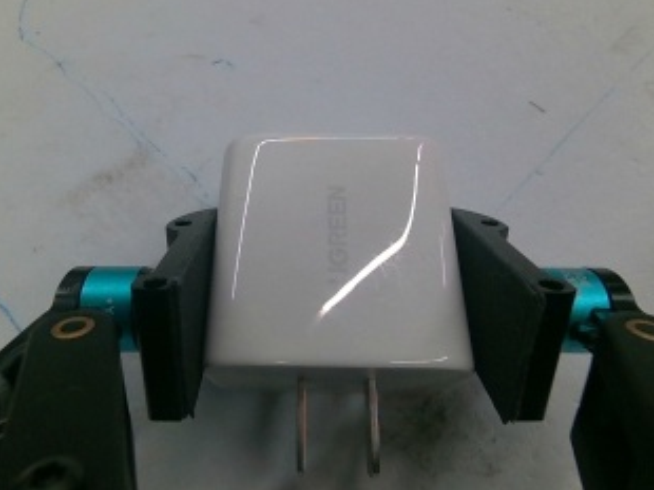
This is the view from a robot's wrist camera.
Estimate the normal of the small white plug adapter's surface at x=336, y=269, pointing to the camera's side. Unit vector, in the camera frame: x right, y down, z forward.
x=0.05, y=-0.39, z=-0.92
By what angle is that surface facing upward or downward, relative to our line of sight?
20 degrees up.
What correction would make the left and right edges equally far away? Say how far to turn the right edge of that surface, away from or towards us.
Turn it 4 degrees towards us.
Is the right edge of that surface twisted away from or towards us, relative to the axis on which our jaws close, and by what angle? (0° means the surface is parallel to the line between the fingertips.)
1 degree towards.
